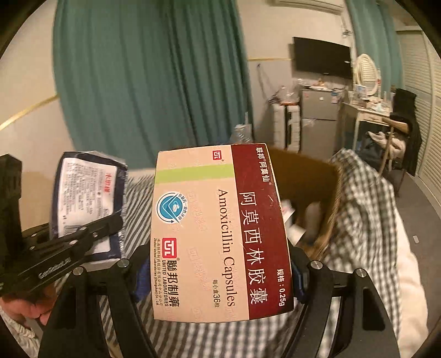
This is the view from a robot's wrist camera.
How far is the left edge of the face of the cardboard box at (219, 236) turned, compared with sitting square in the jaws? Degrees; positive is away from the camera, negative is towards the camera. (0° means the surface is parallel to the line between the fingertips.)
2
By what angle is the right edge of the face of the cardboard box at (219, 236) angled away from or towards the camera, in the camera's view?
2° towards the camera
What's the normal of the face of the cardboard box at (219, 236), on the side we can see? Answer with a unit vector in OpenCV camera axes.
[-0.03, -0.45, -0.89]
